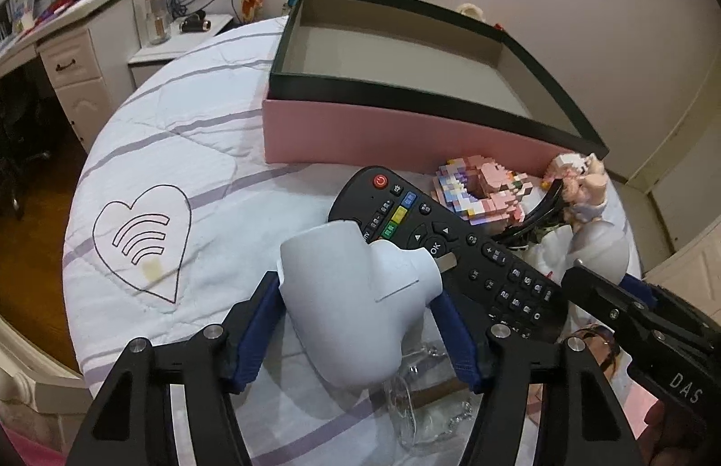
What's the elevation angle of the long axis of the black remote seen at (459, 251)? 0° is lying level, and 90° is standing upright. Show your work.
Ends: right (563, 329); left (351, 175)
Axis, left to right (right, down, forward): (0.81, 0.58, -0.09)
Up: (0.22, -0.45, -0.86)
Result: 1°
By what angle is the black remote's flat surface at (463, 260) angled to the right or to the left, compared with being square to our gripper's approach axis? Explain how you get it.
Normal (right, down, forward): (0.00, -0.15, -0.99)
Fingers: (-0.04, -0.36, 0.93)
Result: 3° to the left
